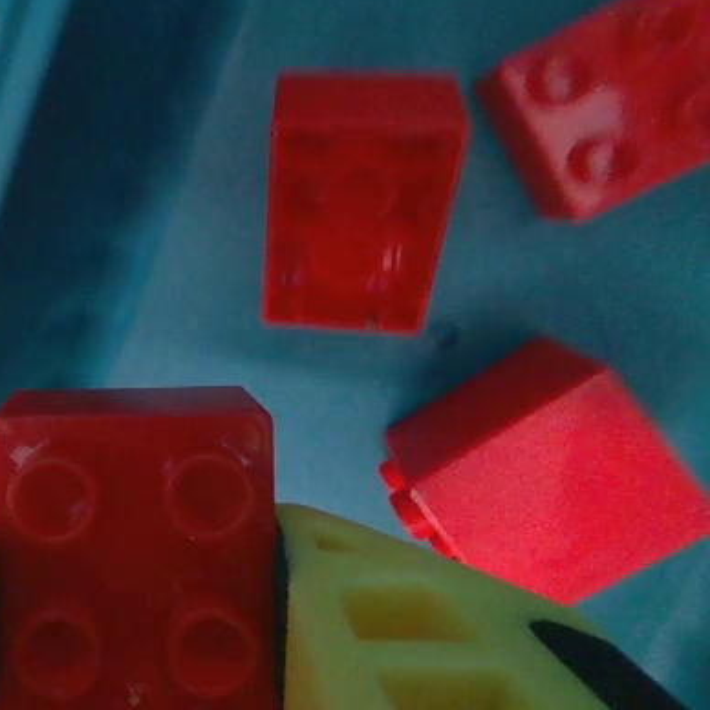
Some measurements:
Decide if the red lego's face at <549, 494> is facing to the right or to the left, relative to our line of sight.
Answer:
right
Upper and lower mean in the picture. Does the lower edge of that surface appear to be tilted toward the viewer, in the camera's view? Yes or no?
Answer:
no
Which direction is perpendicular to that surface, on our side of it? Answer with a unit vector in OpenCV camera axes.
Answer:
x=0.10, y=0.16, z=-0.98
